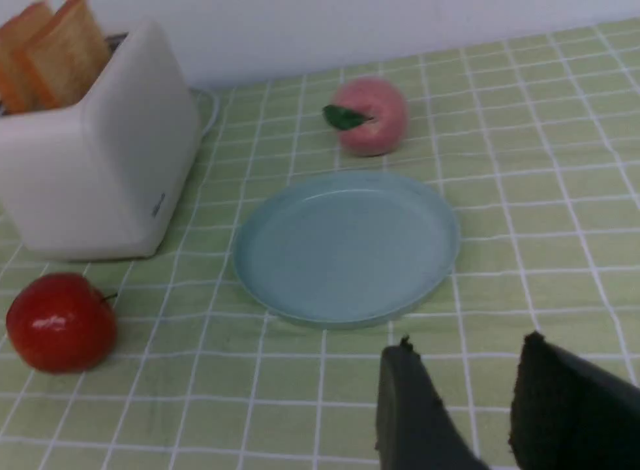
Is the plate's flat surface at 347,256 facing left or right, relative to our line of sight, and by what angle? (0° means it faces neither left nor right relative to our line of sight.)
11° left
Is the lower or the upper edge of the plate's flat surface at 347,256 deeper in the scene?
the upper edge
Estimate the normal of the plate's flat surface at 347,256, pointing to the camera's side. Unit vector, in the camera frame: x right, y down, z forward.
[-0.17, -0.74, -0.66]
